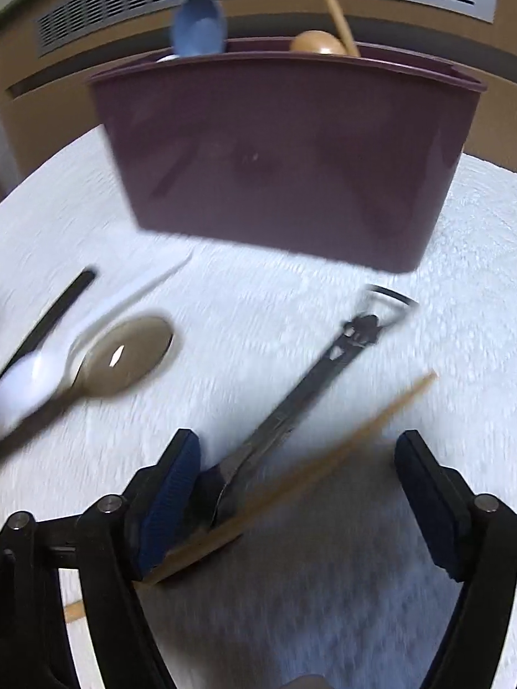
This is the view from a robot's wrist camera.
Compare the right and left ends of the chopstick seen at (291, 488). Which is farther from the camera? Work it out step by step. Ends: right (435, 372); left (135, 583)
Axis, left to right (right, down, forward): [0.83, -0.49, 0.26]
Result: the right end
